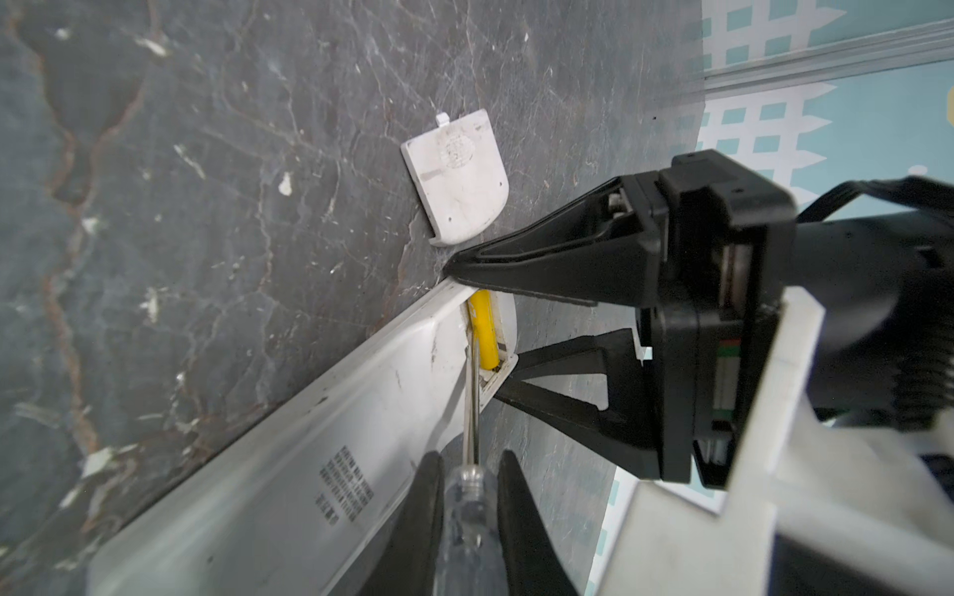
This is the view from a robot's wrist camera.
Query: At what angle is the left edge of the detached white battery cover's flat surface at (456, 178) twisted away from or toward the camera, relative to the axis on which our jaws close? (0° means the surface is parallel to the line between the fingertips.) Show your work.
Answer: Normal (right, down, forward): [0.73, 0.04, -0.69]
Line between the fingertips: [1.00, 0.00, 0.03]
Result: toward by 45°
